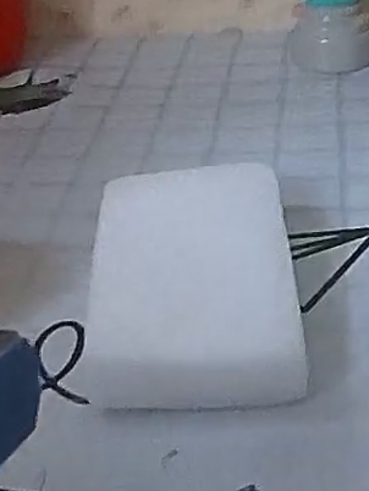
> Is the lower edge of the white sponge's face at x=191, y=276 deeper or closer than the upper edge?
closer
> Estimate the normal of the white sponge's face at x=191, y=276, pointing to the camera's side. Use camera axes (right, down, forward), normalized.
(-0.13, -0.80, -0.59)
